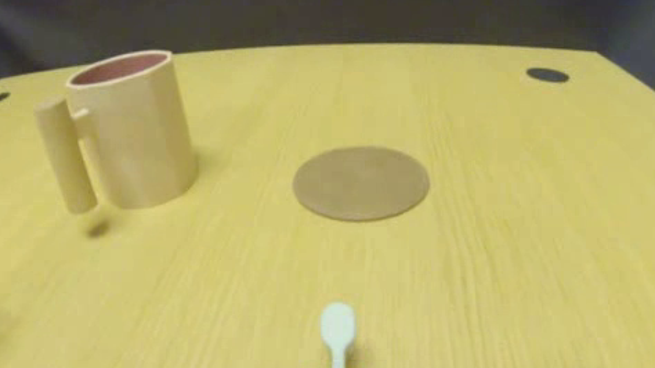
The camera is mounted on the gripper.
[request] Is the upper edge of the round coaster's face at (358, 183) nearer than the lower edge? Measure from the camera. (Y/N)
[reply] N
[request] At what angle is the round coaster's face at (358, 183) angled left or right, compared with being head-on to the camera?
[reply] left by 2 degrees
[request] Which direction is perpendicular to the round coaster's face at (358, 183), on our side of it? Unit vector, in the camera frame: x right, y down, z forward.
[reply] [-0.06, -0.83, -0.56]
